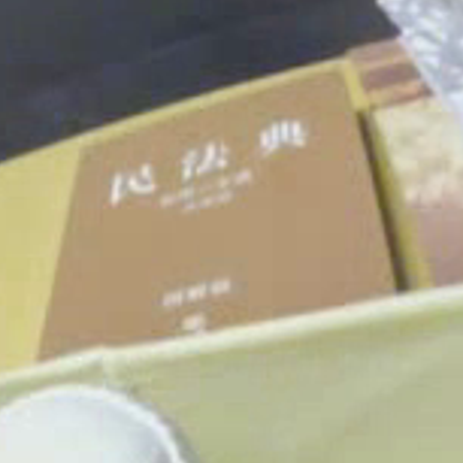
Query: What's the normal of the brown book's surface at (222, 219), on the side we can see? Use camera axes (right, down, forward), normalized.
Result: x=-0.41, y=-0.73, z=-0.56
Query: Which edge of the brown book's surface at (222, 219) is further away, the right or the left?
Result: left
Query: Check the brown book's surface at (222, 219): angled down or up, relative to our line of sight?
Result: up
